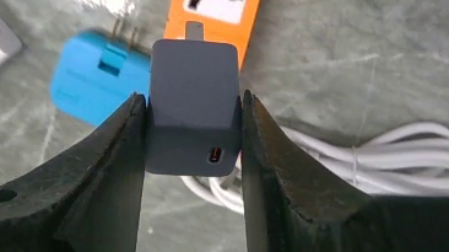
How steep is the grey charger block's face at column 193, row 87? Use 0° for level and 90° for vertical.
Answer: 55°
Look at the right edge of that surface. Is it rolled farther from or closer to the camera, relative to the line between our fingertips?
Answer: Farther
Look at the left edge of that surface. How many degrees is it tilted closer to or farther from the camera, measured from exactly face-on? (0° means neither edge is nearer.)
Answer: Closer by 7°
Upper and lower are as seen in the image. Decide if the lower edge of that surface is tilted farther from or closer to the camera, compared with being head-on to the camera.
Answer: Closer
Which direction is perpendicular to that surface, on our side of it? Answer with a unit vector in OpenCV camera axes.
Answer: [0.16, -0.46, -0.87]
